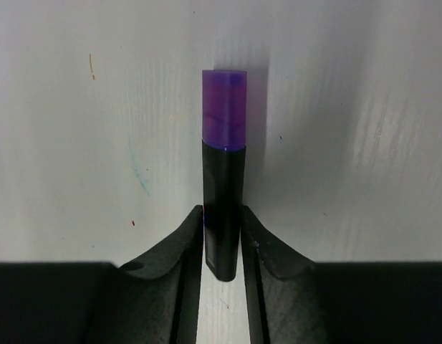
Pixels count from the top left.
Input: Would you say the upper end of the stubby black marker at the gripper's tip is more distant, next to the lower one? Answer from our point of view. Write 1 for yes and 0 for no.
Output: 0
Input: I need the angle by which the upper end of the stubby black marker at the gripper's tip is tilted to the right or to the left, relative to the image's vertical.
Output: 1 degree right
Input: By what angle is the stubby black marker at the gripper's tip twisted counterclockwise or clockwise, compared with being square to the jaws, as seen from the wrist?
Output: 1 degree CW
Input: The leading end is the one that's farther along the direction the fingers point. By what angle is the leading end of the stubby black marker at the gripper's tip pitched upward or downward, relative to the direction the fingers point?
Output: 61 degrees up
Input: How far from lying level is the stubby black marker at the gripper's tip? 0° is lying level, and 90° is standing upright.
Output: 1 degree
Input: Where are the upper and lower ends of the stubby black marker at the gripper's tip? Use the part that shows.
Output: (225,70) and (222,281)
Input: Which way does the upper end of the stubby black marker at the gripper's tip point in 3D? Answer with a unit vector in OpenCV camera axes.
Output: [0.01, -0.94, -0.35]
